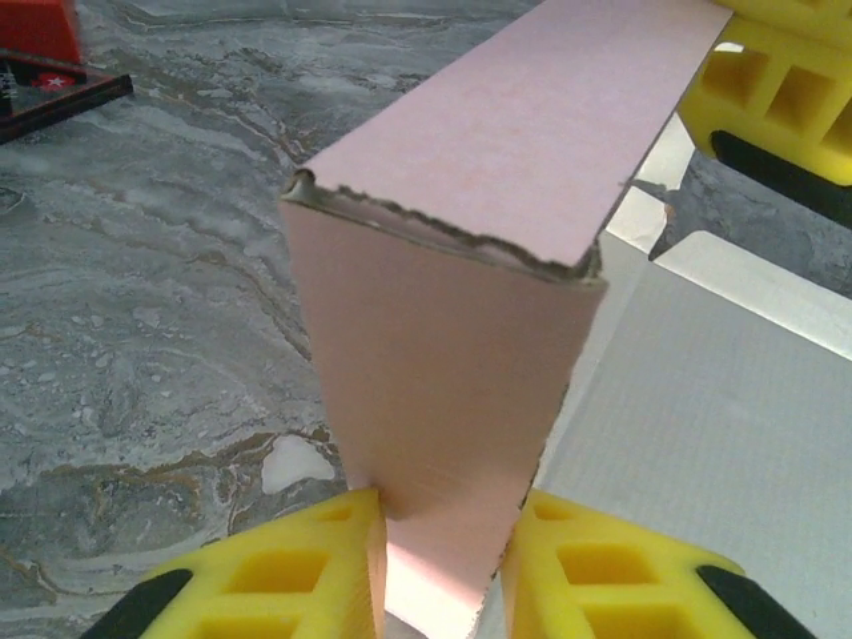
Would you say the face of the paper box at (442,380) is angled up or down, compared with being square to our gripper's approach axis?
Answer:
down
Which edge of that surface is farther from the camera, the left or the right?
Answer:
left
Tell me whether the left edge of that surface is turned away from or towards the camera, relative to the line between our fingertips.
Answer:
away
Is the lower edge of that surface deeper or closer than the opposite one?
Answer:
deeper
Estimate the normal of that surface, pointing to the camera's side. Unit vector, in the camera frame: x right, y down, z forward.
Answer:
[-0.41, 0.66, -0.63]
